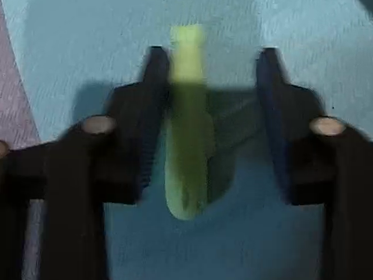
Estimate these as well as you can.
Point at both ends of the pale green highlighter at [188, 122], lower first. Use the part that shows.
[189, 220] and [189, 23]
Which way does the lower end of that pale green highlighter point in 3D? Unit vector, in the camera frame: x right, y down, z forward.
[-0.01, 1.00, -0.07]
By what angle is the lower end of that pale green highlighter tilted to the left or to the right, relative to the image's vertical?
0 degrees
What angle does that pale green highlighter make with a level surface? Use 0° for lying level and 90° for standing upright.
2 degrees
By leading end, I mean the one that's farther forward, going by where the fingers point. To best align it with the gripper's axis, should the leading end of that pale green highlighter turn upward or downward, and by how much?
turn it 43 degrees down
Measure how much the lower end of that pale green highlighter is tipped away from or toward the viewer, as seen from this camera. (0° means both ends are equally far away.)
7 degrees toward
